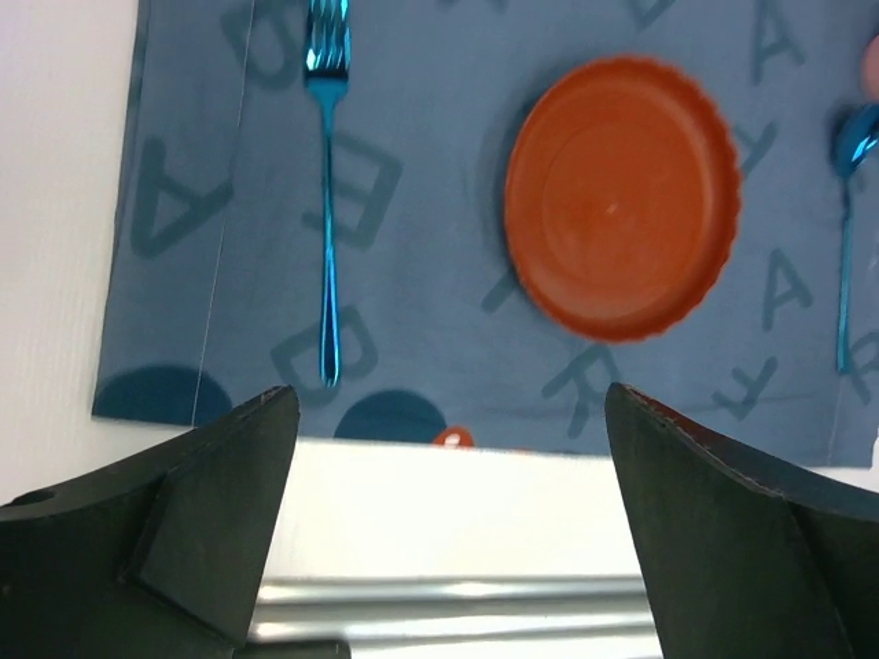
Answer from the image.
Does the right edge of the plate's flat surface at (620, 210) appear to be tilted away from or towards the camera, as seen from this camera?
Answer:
away
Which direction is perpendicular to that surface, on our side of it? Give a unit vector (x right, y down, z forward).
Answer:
x=0.27, y=0.15, z=-0.95
